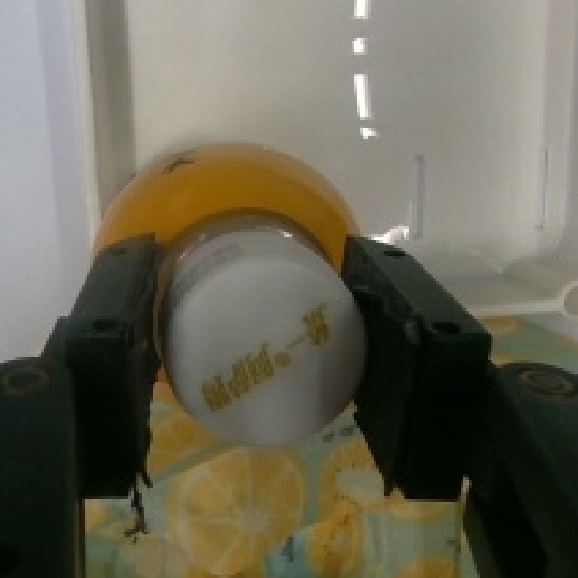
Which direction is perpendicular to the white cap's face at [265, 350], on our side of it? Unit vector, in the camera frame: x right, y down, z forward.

(0.22, 0.18, -0.96)

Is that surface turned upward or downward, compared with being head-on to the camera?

Down.

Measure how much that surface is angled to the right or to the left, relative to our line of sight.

Right by 11 degrees.

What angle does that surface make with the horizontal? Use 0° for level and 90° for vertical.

5 degrees.

